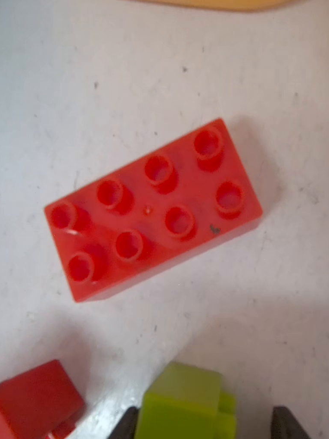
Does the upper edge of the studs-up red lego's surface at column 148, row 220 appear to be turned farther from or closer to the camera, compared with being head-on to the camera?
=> farther
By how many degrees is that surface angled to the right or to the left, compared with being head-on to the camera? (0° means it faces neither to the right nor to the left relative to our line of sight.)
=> left by 18 degrees
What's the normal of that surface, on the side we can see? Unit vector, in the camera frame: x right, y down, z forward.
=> (-0.25, -0.18, -0.95)
